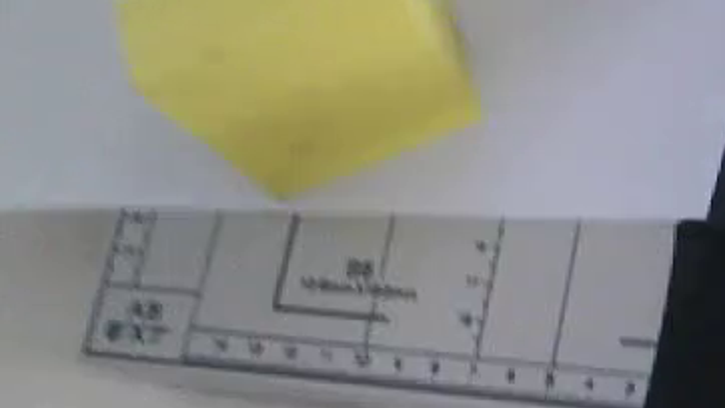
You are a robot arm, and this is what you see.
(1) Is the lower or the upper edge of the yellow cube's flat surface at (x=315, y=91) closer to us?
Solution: the upper edge
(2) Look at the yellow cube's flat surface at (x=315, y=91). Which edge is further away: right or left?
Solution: the right edge
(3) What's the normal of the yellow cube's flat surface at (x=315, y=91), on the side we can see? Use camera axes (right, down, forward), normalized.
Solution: (0.22, 0.84, -0.50)
